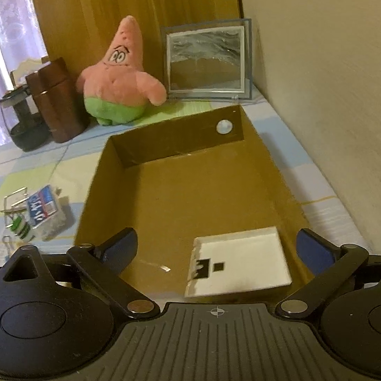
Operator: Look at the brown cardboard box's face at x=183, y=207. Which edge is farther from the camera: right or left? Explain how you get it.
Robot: Normal (right, down, forward): [-0.22, -0.71, -0.67]
Result: Left
